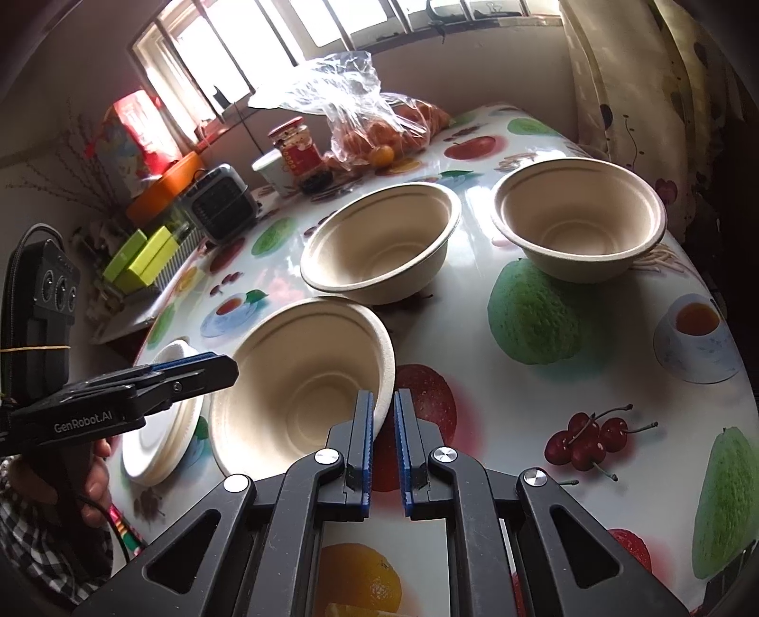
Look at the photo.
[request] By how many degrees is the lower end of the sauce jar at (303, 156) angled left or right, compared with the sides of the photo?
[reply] right by 29 degrees
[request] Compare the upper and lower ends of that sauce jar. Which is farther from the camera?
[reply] lower
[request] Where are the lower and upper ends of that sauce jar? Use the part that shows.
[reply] (321, 190) and (284, 122)
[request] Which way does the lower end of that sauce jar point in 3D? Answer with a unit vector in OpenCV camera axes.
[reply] (0.35, 0.65, 0.68)
